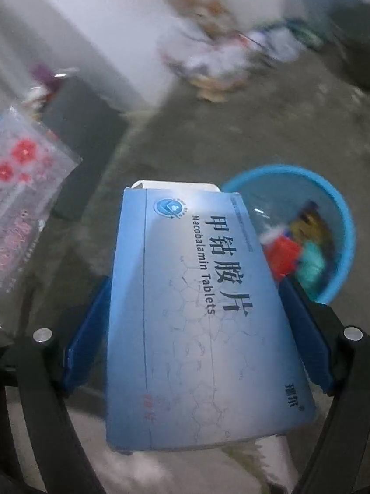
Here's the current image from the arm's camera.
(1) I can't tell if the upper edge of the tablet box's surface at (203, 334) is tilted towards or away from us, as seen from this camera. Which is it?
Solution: away from us
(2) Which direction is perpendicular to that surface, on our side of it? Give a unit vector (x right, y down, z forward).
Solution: x=0.07, y=-0.64, z=-0.76
